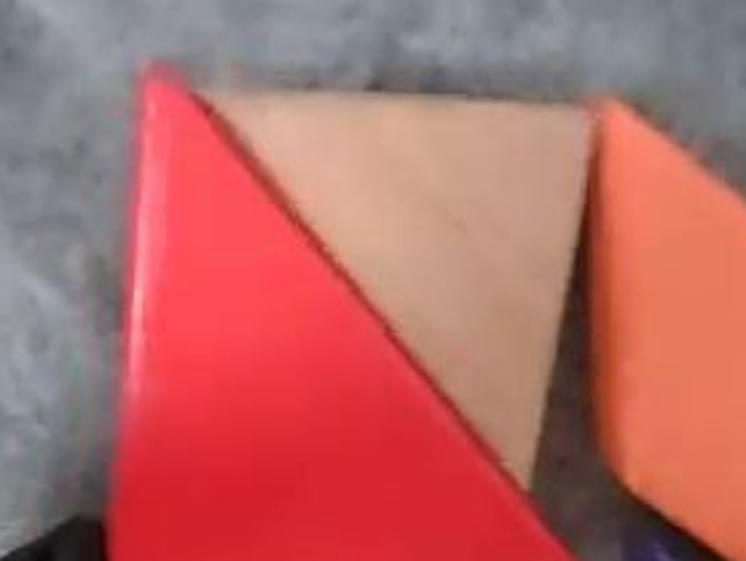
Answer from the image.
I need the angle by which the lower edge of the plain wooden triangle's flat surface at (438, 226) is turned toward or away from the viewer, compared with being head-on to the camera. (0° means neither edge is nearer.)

Away from the viewer by 11 deg.

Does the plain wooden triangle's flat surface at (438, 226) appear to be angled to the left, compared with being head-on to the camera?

No.

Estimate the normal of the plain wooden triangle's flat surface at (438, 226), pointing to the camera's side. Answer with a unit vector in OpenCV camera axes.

[0.13, 0.22, -0.97]

